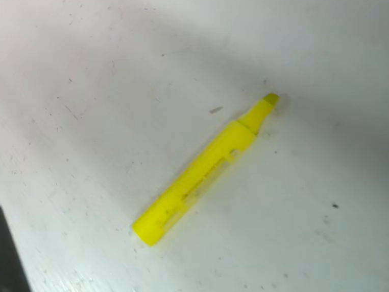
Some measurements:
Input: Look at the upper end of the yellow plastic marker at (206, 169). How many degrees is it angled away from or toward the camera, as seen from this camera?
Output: 0°.
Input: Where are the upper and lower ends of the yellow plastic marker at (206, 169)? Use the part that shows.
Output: (277, 95) and (140, 237)
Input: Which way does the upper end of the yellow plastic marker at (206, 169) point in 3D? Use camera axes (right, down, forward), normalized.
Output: (0.66, -0.75, 0.02)
